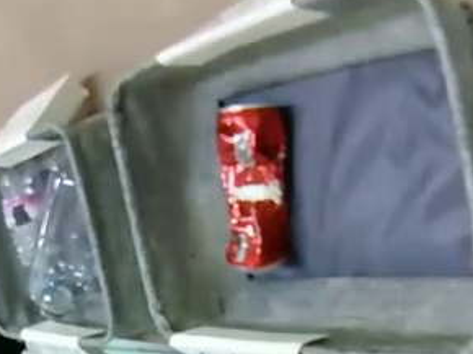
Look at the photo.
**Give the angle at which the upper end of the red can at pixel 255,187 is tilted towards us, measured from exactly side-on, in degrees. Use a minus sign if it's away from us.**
5

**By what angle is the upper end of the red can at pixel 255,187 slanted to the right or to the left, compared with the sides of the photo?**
7° left

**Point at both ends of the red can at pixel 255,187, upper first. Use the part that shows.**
244,105 and 264,269

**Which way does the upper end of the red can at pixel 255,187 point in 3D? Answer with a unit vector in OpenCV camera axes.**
[-0.12, -0.99, -0.07]

